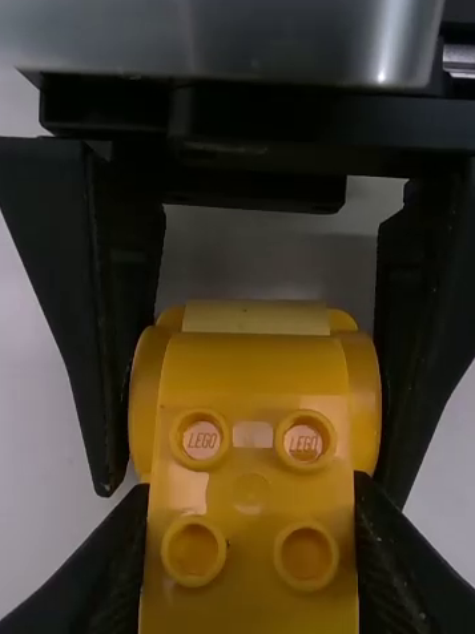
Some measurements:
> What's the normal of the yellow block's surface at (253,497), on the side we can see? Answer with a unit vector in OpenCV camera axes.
x=-0.01, y=-0.38, z=-0.92
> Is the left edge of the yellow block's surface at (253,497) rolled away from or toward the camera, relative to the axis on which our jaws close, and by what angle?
0 degrees
